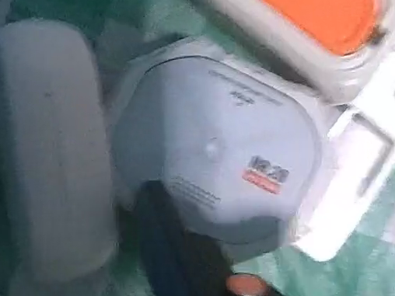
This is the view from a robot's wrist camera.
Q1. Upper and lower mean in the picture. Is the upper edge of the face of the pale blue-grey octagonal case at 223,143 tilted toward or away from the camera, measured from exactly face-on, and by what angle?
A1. toward the camera by 1 deg

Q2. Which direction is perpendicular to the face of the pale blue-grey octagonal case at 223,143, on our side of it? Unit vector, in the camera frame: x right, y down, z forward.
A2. (-0.02, 0.03, -1.00)

